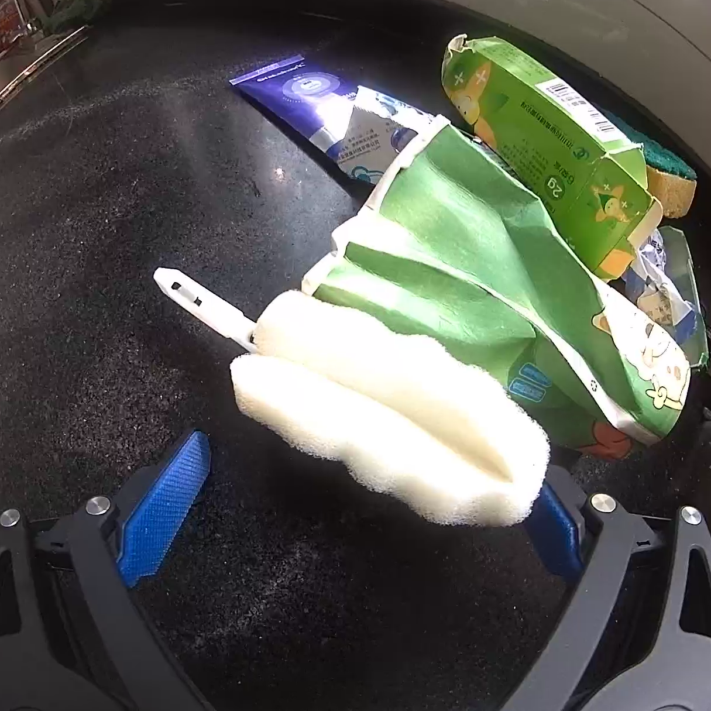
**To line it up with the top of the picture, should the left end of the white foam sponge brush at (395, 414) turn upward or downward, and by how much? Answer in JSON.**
{"turn": "down", "degrees": 30}

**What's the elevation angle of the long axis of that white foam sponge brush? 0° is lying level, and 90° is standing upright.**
9 deg

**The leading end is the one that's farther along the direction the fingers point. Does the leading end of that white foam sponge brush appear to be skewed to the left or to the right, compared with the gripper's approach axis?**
left

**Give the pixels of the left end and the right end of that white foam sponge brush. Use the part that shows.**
(253, 328) and (540, 493)

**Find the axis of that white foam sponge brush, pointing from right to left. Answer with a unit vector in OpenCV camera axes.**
x=-0.84, y=-0.48, z=0.24

